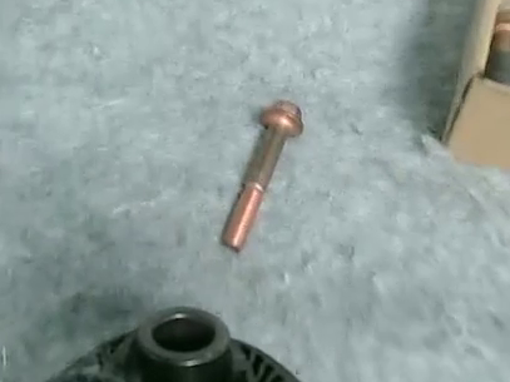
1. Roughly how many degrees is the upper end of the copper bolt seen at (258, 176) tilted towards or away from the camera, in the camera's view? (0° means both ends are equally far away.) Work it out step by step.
Ends: upper (288, 101); lower (230, 248)
Axis, lower to upper (right, down, forward): [0.31, -0.78, 0.55]
Result: away from the camera by 35°
